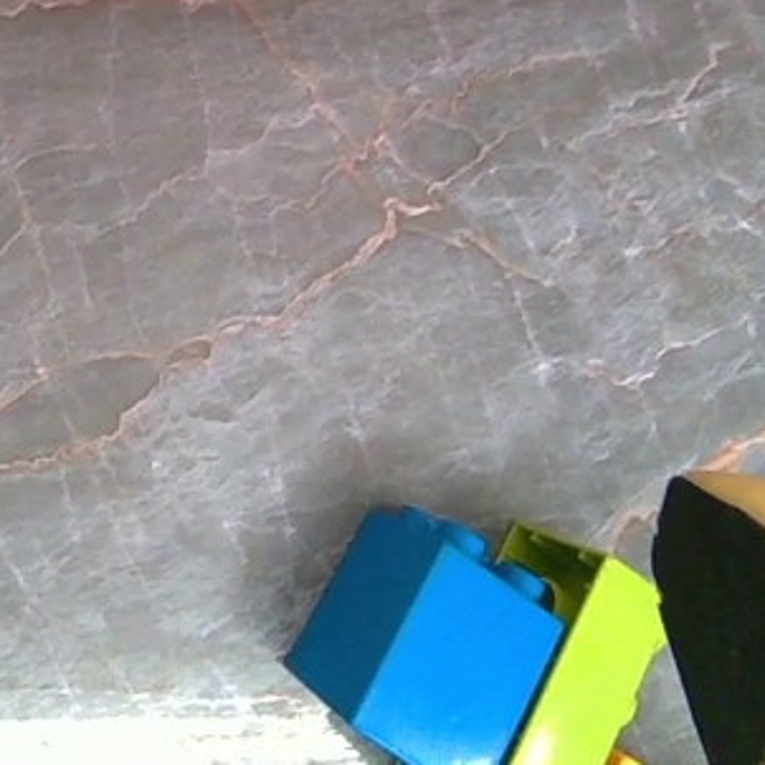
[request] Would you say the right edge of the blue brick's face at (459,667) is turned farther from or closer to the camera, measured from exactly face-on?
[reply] Farther
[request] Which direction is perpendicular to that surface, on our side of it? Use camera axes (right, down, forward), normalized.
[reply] x=0.46, y=0.07, z=-0.88
